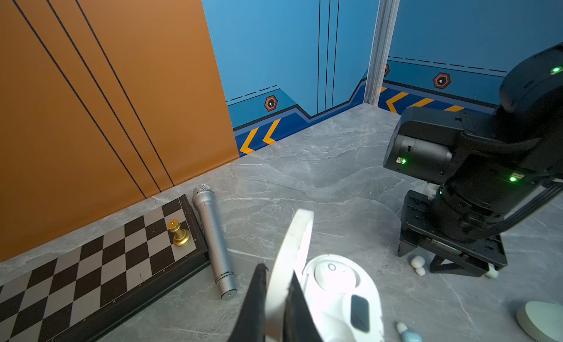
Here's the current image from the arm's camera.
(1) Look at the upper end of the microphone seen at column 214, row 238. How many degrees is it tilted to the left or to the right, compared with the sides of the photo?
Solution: 14 degrees to the left
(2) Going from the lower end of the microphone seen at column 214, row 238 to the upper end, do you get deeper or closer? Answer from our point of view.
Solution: deeper
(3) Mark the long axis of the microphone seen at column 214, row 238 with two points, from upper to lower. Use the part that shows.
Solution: column 200, row 184 and column 229, row 298
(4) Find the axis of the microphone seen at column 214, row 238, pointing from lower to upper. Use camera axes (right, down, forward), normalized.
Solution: [-0.46, -0.59, 0.66]
